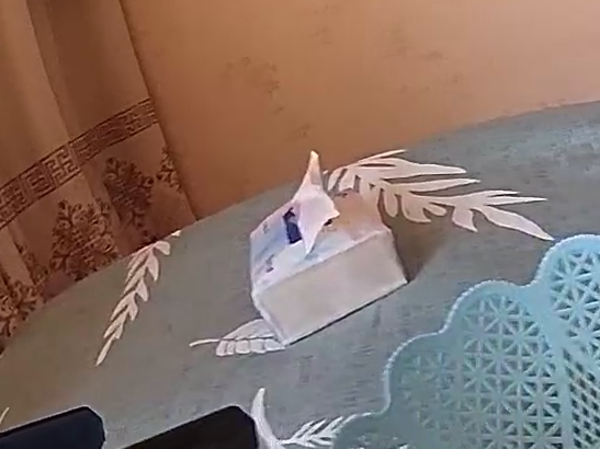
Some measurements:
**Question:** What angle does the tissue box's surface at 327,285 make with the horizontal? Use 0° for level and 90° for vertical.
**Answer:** 86 degrees

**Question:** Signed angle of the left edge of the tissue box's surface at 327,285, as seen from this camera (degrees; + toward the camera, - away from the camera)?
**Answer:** 5

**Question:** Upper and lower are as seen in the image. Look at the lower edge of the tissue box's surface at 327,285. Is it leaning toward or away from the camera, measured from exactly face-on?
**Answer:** away from the camera

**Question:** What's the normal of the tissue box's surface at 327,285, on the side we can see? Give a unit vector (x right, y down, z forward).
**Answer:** (0.04, 0.22, -0.97)

